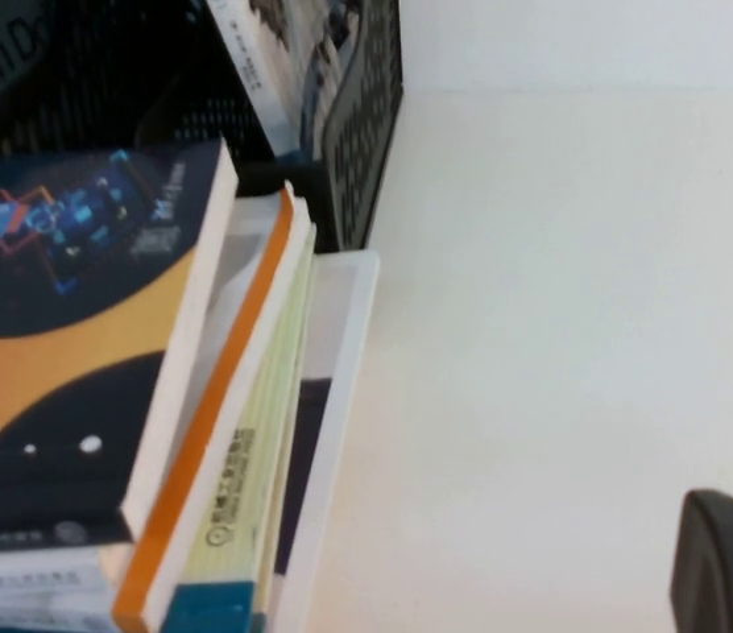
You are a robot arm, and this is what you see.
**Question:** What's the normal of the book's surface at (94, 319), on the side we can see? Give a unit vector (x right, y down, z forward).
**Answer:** [-0.08, -0.75, -0.66]

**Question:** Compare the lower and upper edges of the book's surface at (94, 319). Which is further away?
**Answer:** Upper

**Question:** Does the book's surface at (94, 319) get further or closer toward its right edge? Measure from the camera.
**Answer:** Closer

